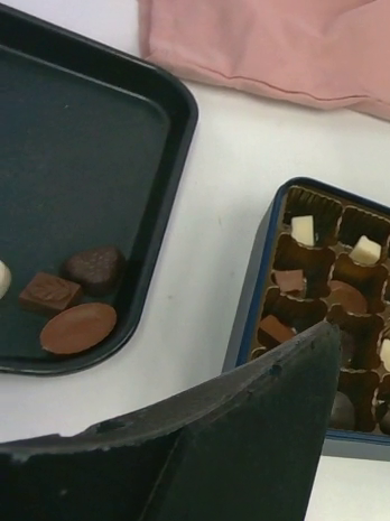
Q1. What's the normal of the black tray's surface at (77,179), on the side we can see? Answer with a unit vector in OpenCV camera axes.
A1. (0.15, -0.45, -0.88)

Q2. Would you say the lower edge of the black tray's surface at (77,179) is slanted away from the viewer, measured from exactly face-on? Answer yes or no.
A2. no

